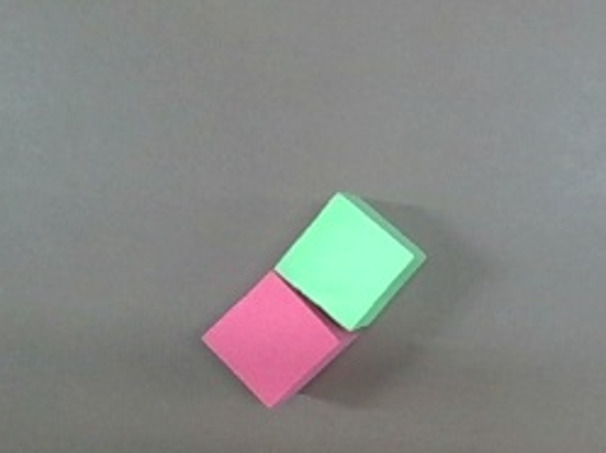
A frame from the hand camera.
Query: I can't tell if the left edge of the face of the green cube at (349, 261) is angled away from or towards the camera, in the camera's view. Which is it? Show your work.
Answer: Normal (right, down, forward): x=-0.27, y=0.01, z=-0.96
Result: Away
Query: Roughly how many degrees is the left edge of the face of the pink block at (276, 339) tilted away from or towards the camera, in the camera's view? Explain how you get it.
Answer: Normal (right, down, forward): x=-0.27, y=0.01, z=-0.96
Result: 18 degrees away
